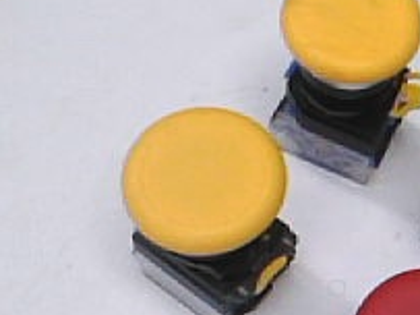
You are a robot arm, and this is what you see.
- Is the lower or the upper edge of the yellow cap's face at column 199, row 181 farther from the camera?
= upper
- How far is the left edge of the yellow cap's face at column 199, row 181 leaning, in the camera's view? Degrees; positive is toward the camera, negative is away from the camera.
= -5
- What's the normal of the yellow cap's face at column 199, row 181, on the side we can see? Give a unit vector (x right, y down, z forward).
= [-0.07, -0.40, -0.91]
